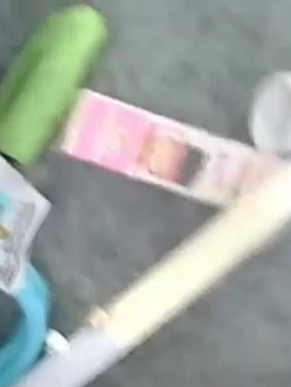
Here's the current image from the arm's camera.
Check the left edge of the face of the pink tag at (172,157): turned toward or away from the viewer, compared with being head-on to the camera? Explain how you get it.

Normal (right, down, forward): x=0.43, y=0.07, z=-0.90
Result: Toward the viewer

